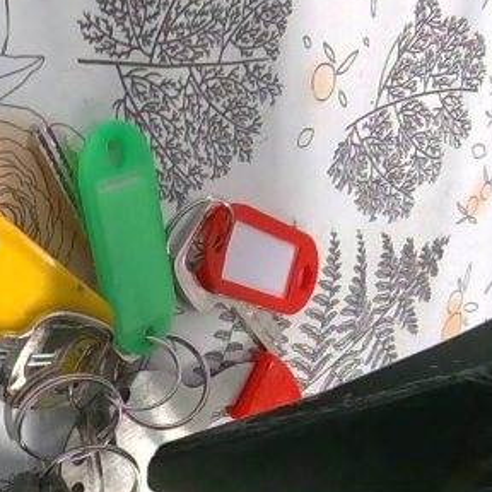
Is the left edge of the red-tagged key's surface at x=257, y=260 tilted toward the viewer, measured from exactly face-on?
Yes
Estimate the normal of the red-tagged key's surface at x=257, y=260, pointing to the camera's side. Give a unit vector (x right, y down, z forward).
[0.80, 0.06, -0.60]
